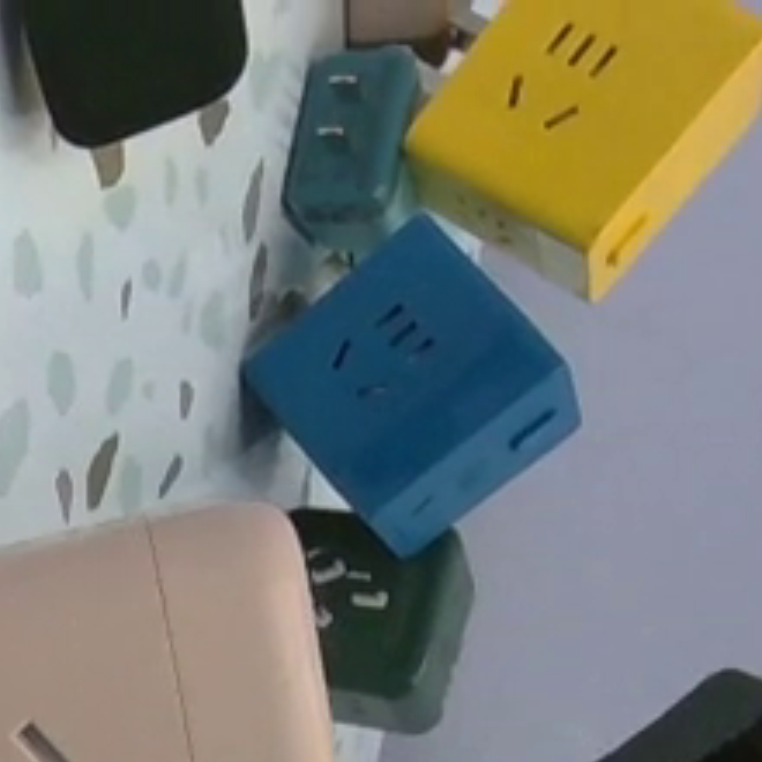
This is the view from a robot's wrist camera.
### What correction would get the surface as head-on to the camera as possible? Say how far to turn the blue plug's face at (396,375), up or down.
Turn it 14° down

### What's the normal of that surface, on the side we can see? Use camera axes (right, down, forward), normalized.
(-0.16, -0.23, -0.96)

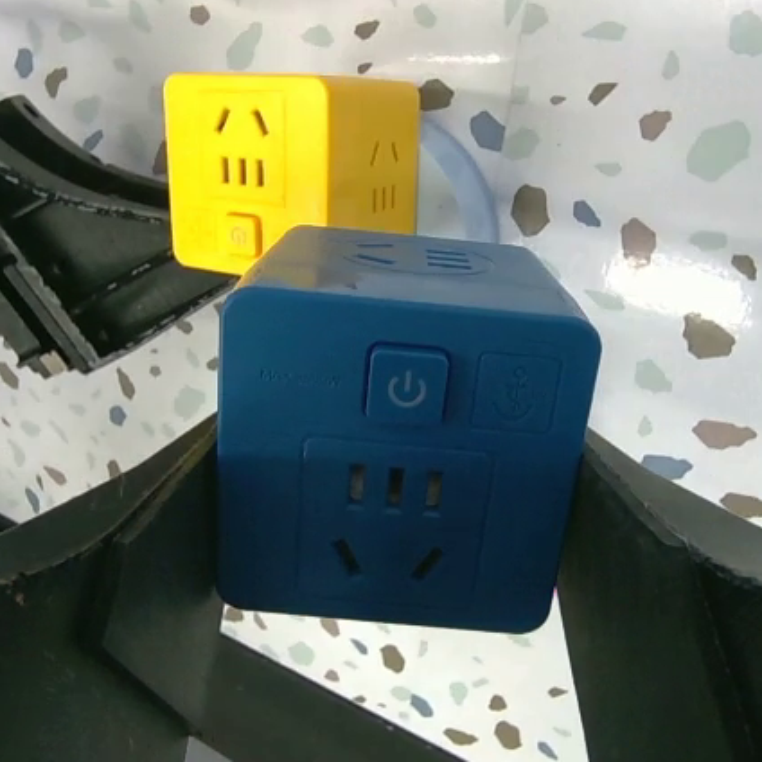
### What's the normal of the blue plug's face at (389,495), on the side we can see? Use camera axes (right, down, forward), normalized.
(-0.02, 0.33, -0.94)

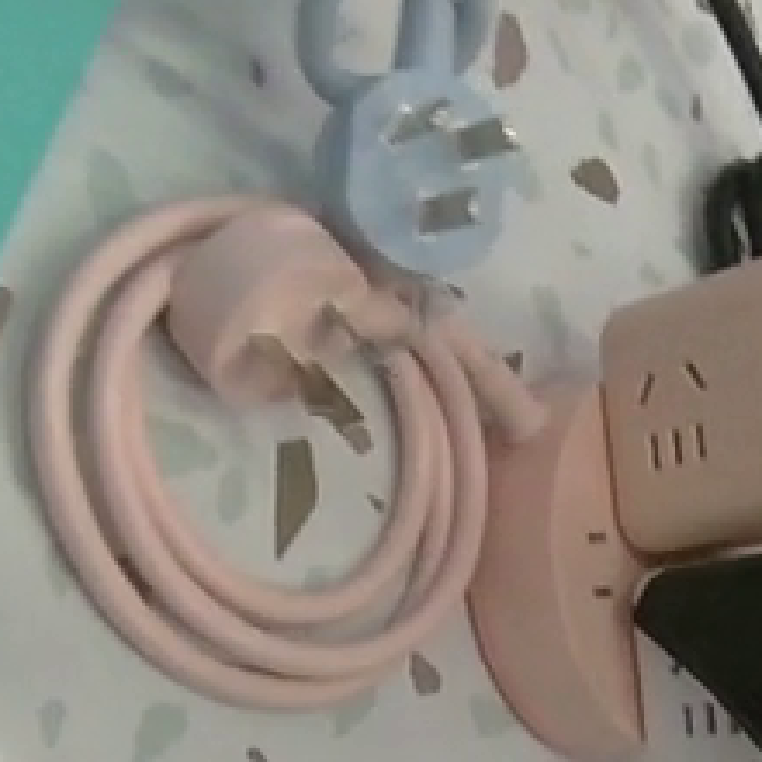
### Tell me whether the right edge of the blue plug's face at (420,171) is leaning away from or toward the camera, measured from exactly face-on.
Away

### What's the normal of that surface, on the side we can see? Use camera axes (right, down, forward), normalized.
(0.58, 0.06, -0.81)

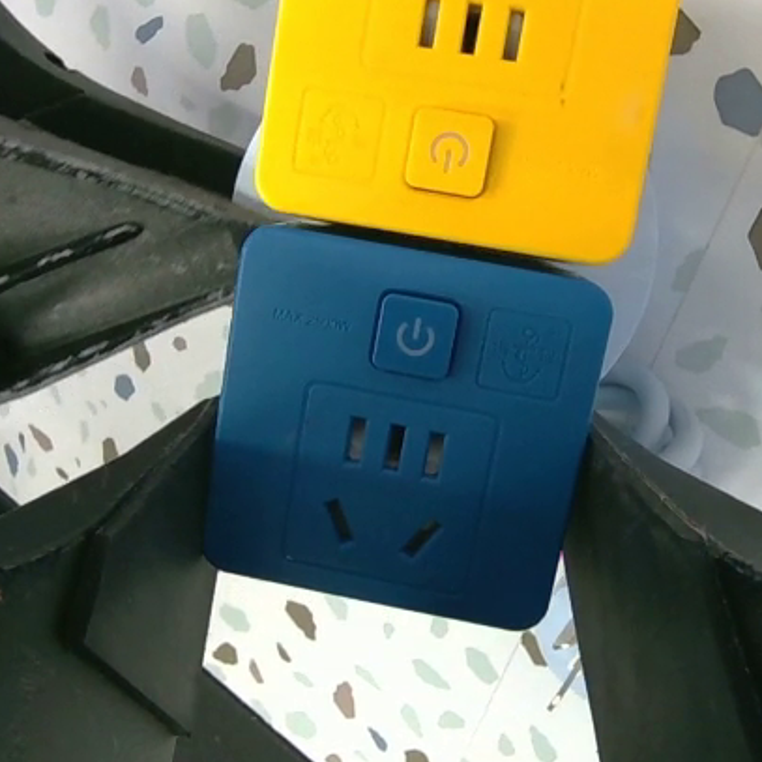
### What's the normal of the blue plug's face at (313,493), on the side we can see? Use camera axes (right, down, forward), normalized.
(-0.09, 0.24, -0.97)

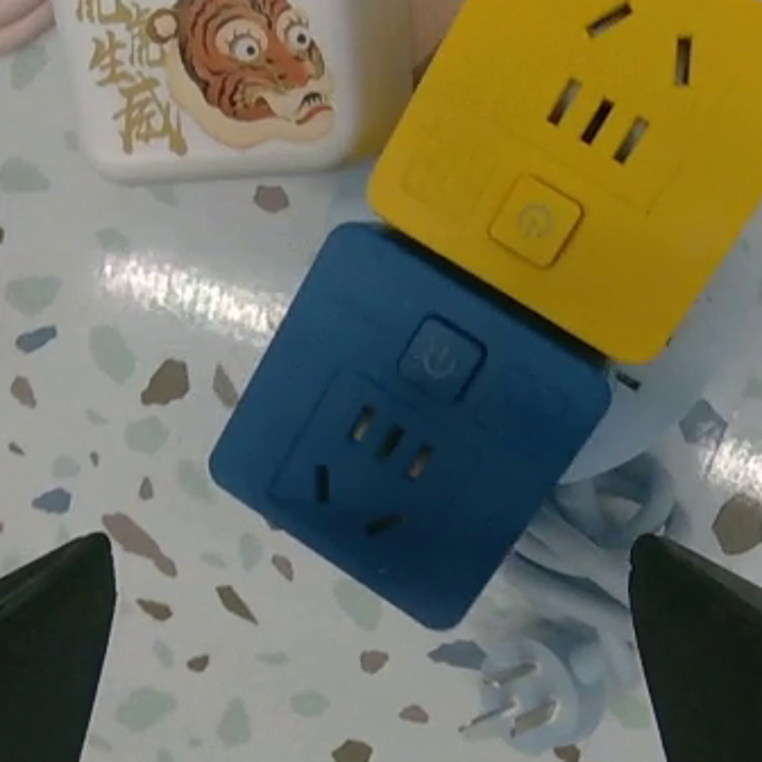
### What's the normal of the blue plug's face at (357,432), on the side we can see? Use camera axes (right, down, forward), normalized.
(-0.25, 0.14, -0.96)

